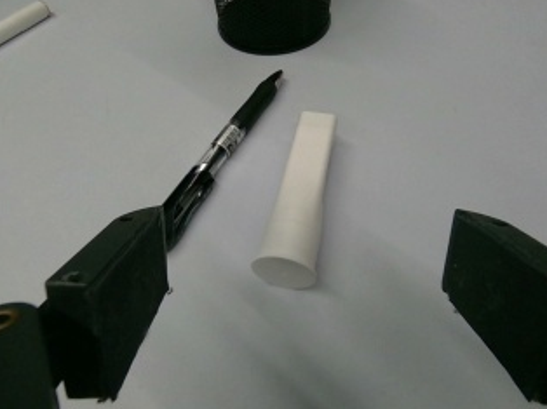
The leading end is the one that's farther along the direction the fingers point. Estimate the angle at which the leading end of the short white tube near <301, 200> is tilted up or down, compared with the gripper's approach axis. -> 36 degrees up
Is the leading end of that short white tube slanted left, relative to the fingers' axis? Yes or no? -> No
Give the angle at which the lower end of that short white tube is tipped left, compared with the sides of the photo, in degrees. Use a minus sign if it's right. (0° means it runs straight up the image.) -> 12
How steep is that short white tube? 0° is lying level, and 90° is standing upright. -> 3 degrees
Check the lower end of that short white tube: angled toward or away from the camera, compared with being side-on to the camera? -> Toward the camera
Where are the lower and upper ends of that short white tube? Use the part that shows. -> <282, 287> and <319, 112>
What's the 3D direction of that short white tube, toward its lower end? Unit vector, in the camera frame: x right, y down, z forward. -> x=-0.21, y=0.79, z=-0.58
